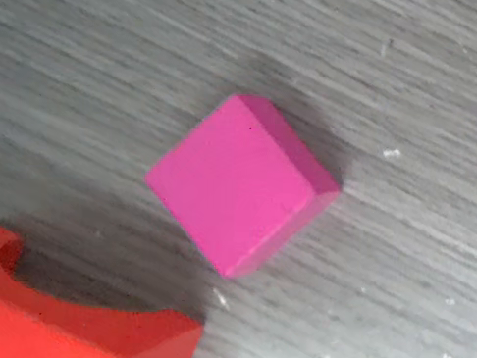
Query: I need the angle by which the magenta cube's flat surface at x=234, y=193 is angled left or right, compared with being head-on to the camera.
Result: 31 degrees left
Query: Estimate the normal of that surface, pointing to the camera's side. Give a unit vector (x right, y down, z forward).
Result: (-0.51, 0.03, -0.86)
